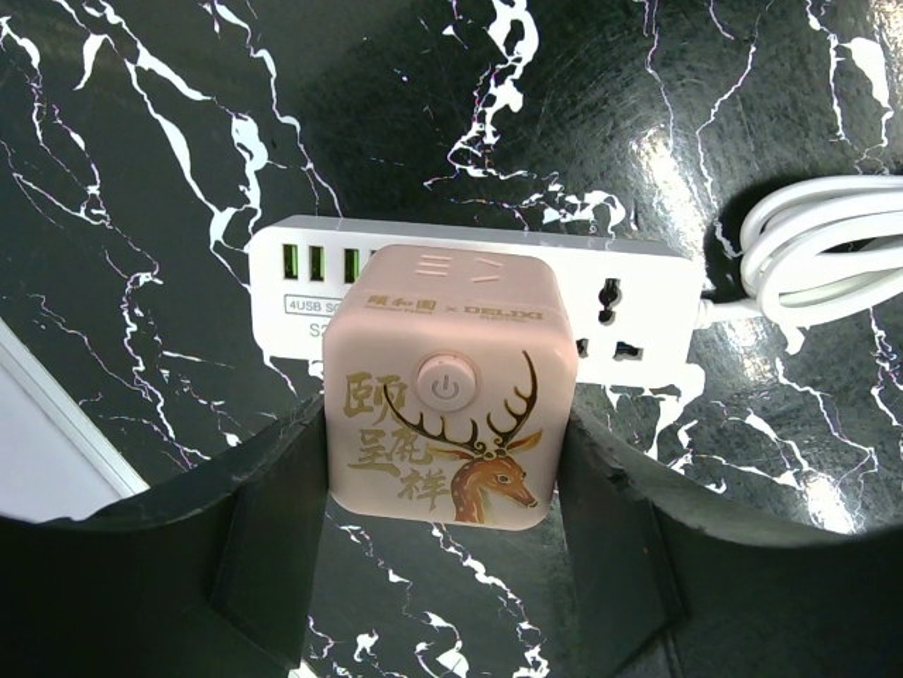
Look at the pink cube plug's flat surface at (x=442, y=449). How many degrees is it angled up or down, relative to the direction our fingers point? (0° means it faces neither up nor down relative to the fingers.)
28 degrees up

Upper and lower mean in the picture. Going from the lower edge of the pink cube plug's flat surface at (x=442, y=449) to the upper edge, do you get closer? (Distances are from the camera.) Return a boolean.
true

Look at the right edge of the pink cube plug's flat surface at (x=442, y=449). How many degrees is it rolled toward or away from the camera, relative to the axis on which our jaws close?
3 degrees toward the camera

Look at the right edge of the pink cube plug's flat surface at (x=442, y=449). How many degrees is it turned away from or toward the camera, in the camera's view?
5 degrees toward the camera

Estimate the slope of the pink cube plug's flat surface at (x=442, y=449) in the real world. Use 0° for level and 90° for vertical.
2 degrees

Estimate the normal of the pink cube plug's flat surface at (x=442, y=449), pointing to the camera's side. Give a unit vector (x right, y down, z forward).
[-0.06, 0.35, -0.93]

